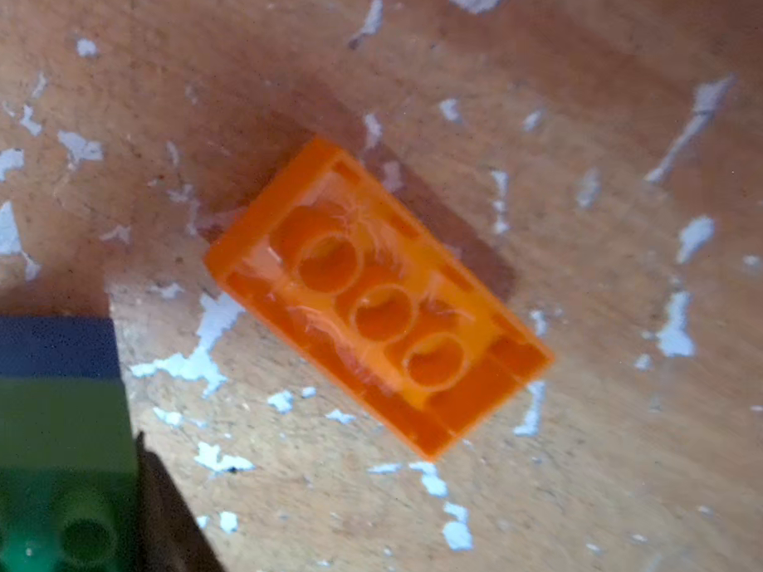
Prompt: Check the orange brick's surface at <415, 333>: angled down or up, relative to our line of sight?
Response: Down.

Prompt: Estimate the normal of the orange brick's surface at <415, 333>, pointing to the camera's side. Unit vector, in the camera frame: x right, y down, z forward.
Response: x=0.40, y=0.47, z=-0.79

